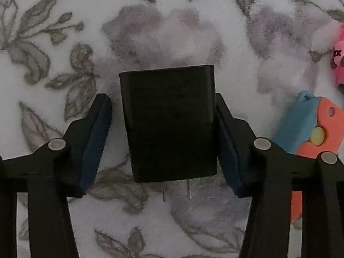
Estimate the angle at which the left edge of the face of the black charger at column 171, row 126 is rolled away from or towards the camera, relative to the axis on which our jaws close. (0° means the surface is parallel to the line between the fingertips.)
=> Away by 3 degrees
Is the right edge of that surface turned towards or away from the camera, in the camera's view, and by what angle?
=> Away by 1 degree
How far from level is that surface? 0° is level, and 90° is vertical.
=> 14 degrees
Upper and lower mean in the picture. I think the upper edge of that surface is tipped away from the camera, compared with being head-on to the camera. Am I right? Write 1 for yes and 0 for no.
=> 0
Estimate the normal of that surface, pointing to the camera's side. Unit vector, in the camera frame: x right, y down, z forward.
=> x=0.03, y=0.32, z=-0.95
